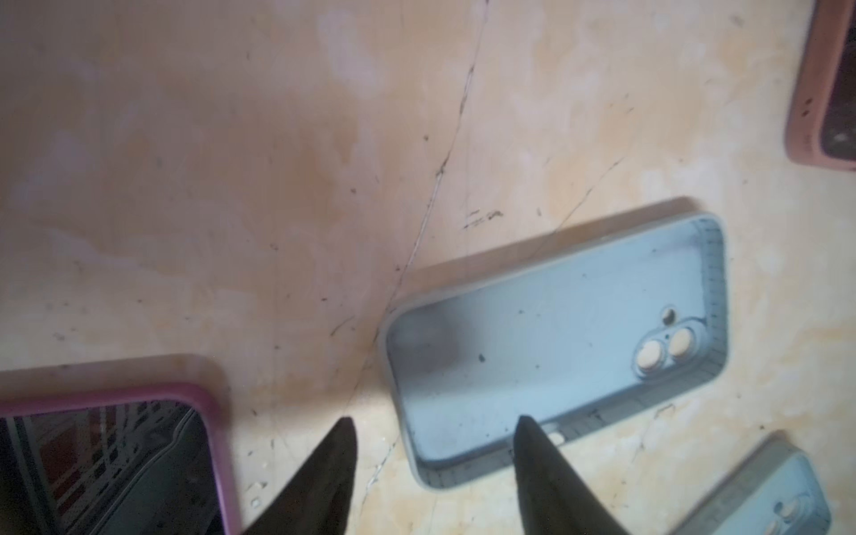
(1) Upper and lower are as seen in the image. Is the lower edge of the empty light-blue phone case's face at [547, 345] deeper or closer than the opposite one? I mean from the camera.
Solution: Deeper
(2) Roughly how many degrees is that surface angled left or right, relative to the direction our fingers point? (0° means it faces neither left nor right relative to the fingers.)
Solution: Right by 12 degrees
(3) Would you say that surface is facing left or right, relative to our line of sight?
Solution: Right
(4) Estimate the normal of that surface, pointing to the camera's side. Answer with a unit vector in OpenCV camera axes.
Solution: x=0.18, y=0.17, z=-0.97
